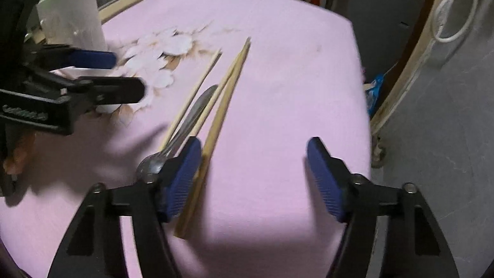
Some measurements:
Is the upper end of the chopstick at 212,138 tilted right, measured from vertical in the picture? Yes
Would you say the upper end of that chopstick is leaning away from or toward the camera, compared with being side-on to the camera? Away
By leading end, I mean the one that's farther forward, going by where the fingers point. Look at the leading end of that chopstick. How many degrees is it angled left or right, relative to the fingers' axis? 11° right
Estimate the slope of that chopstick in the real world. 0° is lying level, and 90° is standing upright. 1°
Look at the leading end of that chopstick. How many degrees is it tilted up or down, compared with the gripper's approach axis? 29° up
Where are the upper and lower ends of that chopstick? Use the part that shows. 249,37 and 181,238
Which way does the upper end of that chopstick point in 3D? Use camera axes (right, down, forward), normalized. (0.19, -0.84, 0.51)
